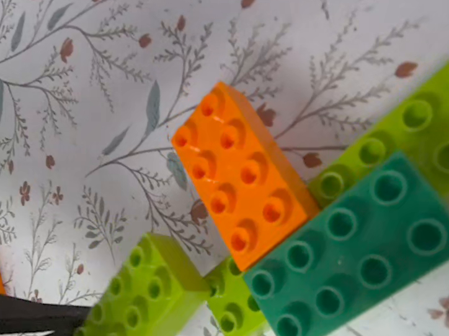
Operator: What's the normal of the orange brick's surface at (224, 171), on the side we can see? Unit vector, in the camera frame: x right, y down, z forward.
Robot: x=-0.53, y=-0.15, z=-0.84
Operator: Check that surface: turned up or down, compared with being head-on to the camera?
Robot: up
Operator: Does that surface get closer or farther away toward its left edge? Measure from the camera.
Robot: farther away
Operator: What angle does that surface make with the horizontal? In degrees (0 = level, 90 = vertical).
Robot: 2°
